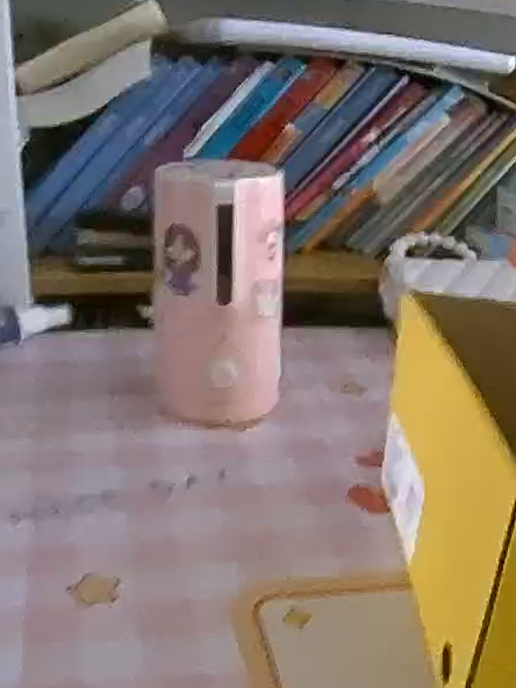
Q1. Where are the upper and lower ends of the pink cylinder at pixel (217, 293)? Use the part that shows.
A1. (218, 160) and (215, 426)

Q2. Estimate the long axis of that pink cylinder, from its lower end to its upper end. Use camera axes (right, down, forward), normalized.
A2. [0.04, -0.94, -0.33]

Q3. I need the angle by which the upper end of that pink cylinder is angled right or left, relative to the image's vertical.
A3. Right by 1°.

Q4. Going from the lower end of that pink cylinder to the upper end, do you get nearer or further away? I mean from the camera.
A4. Nearer.

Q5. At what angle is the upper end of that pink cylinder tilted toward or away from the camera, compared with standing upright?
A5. Away by 1°.

